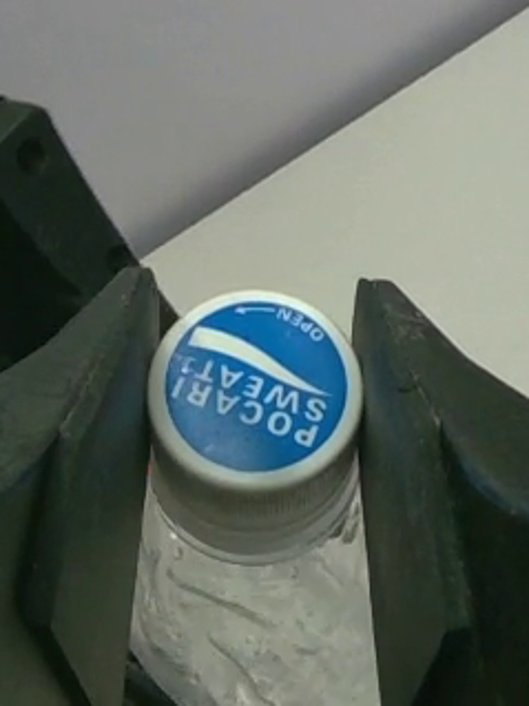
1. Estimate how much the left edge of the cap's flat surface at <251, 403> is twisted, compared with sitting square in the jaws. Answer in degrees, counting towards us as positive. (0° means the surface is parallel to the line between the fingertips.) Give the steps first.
Normal (right, down, forward): x=-0.02, y=-0.34, z=-0.94
Line between the fingertips: x=1.00, y=0.00, z=0.00
Result: -1
